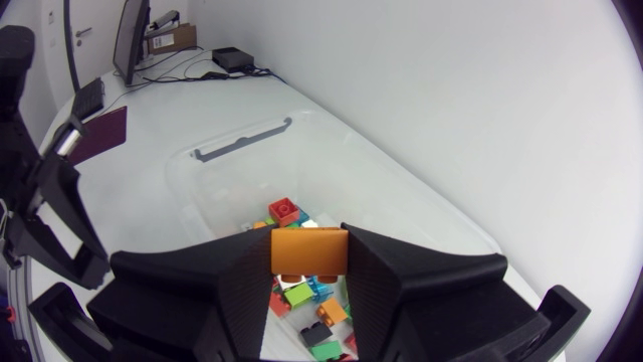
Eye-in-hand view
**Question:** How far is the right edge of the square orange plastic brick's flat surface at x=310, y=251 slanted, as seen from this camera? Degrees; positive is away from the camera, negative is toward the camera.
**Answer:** -3

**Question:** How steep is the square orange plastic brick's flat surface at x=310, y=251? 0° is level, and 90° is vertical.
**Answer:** 43 degrees

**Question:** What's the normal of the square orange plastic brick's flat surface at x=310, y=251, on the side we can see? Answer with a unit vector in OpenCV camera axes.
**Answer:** [0.00, -0.07, -1.00]

